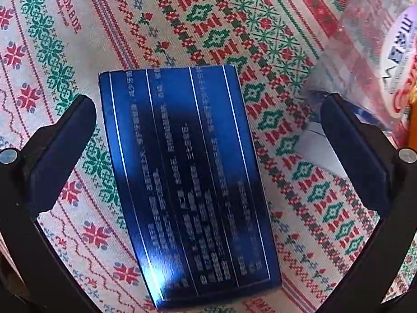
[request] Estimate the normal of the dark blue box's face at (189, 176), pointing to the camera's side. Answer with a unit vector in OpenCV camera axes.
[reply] [0.09, 0.11, -0.99]
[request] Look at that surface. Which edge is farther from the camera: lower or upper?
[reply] the lower edge
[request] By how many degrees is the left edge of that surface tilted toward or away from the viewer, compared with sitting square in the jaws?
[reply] 5° toward the viewer
